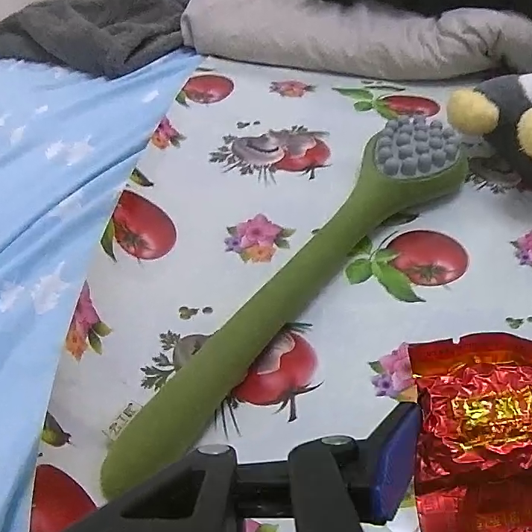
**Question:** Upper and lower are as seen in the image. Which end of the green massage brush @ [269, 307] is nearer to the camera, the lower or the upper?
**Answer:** Lower

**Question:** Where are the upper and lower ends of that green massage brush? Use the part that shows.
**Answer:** [448, 126] and [111, 501]

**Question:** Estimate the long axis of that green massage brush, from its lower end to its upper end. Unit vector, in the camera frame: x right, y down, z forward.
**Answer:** [0.60, -0.58, 0.55]

